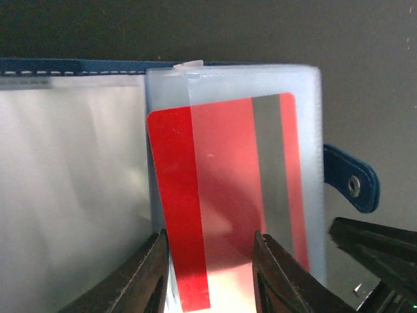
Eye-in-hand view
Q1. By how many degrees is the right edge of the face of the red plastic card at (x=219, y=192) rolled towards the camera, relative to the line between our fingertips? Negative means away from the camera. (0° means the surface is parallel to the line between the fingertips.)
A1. -24

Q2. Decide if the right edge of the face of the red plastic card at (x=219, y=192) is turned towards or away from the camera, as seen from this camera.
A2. Away from the camera

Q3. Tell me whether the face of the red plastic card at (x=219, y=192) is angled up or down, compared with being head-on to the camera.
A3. Down

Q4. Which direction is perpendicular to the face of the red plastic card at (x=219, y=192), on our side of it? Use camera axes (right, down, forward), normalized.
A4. [0.39, 0.16, -0.91]

